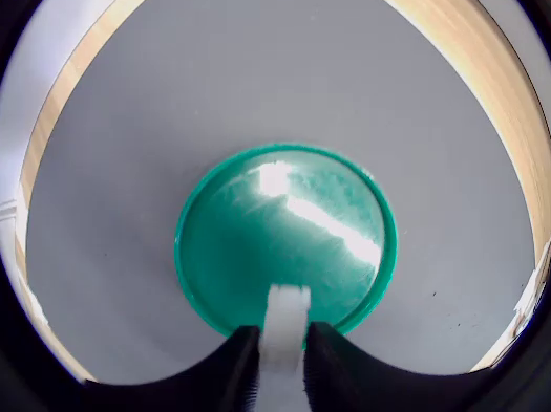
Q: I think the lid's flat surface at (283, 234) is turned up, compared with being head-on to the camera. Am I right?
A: No
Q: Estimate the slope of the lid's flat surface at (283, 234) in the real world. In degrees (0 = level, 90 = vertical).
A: 1 degree
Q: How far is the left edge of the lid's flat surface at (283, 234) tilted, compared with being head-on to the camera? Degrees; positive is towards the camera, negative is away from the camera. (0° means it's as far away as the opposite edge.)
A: 1
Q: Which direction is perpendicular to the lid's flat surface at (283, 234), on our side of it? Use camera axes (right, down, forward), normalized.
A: x=-0.01, y=0.13, z=-0.99
